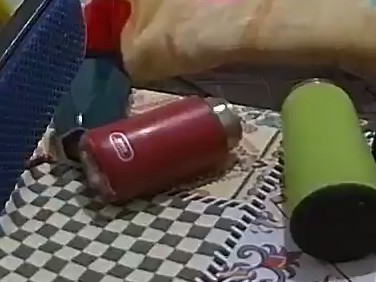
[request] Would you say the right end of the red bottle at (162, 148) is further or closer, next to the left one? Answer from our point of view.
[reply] further
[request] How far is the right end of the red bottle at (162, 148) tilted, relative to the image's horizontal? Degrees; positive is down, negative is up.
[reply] -21
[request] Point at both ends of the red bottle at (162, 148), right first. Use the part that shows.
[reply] (238, 117) and (85, 176)
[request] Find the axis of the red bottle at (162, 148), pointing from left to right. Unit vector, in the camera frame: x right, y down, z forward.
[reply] [0.84, -0.37, 0.39]
